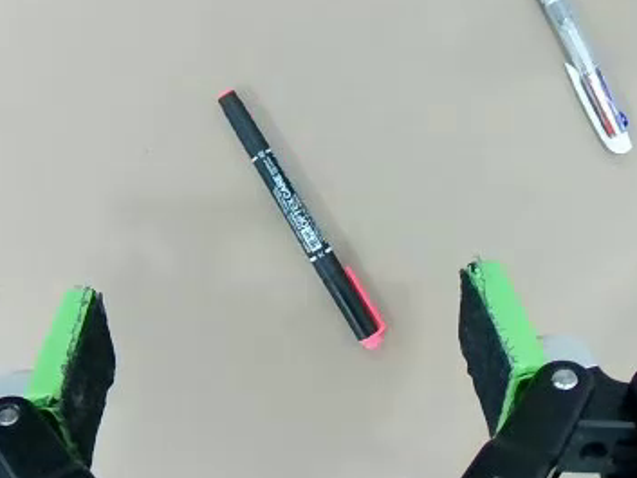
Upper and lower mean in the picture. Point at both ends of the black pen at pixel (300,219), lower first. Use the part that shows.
(378,344) and (223,94)
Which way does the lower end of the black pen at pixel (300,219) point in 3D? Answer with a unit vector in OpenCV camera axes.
x=0.52, y=0.85, z=0.07
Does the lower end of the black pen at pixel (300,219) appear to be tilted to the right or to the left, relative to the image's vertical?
to the right
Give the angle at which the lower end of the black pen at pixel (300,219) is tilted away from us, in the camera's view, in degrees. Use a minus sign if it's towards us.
2
